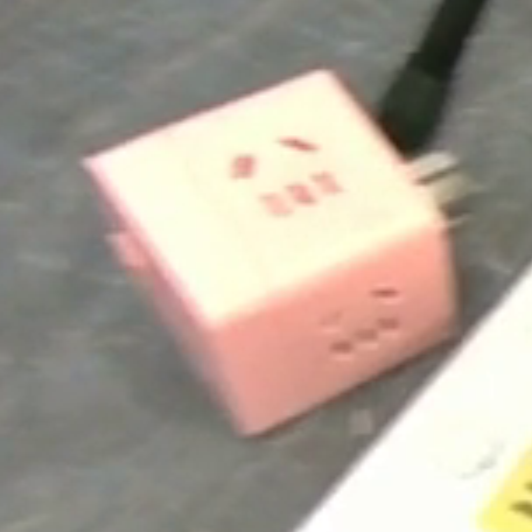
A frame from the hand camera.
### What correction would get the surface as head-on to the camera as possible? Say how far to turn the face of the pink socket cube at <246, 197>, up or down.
turn it 37 degrees down

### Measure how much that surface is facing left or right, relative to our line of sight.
11 degrees left

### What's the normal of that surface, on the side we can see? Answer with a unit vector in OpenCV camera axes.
[-0.15, -0.57, -0.81]

